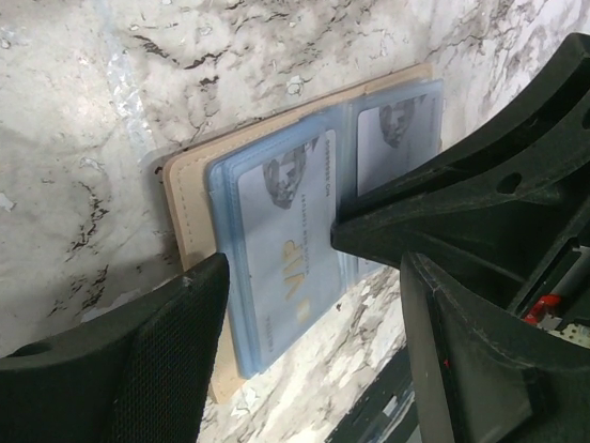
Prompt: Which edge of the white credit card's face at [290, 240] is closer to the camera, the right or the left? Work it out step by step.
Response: Normal (right, down, forward): [0.73, 0.29, -0.61]
Result: left

